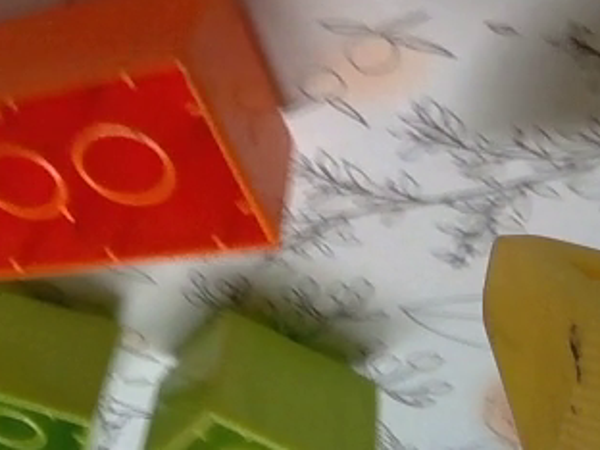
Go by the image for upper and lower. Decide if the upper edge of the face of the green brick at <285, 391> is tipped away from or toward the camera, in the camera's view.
Away.

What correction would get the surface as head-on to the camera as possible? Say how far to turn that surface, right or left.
Turn it left by 33 degrees.

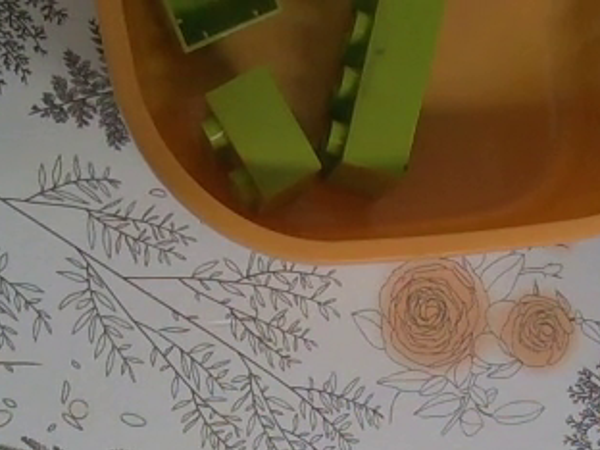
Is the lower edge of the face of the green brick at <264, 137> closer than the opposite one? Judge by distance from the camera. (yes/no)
Yes.

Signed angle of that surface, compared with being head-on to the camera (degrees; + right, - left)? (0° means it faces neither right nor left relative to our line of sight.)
5

